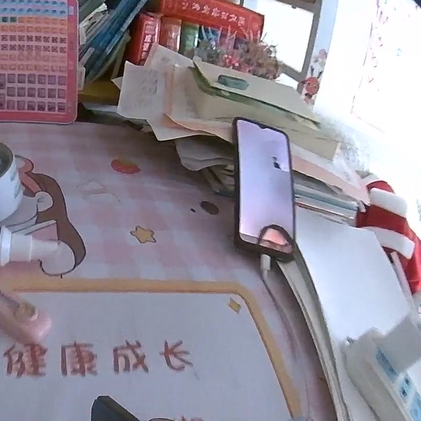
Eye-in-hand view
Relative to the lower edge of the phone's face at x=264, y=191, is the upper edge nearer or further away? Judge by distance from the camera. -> further away
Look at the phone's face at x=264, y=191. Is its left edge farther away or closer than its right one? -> closer
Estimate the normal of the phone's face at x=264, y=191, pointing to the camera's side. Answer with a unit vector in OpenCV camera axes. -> x=0.32, y=-0.37, z=-0.87
